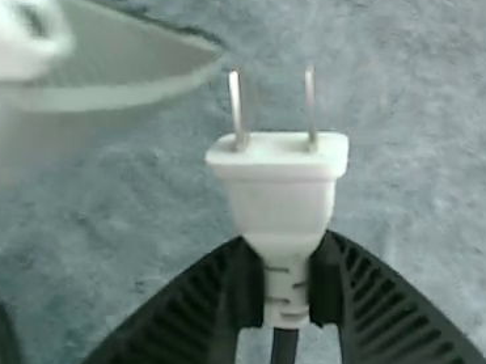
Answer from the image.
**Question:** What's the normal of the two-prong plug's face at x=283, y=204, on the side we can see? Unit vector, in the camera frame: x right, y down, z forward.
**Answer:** [-0.19, 0.45, -0.87]

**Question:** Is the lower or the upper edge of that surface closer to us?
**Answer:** Upper.

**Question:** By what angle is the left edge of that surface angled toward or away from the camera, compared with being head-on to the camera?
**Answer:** Away by 8 deg.

